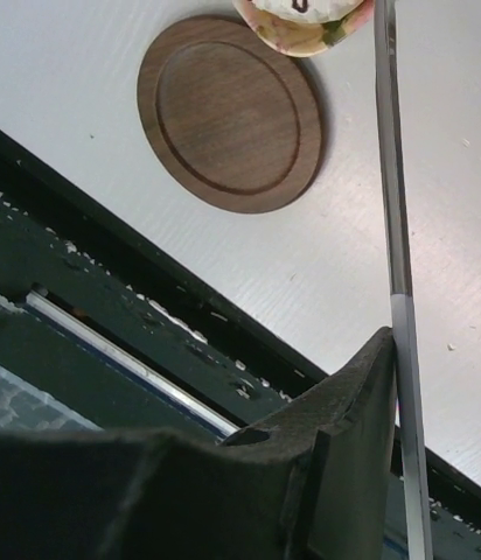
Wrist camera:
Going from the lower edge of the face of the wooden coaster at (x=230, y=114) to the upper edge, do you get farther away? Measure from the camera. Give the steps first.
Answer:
Normal (right, down, forward): (-0.44, 0.46, -0.77)
Result: No.
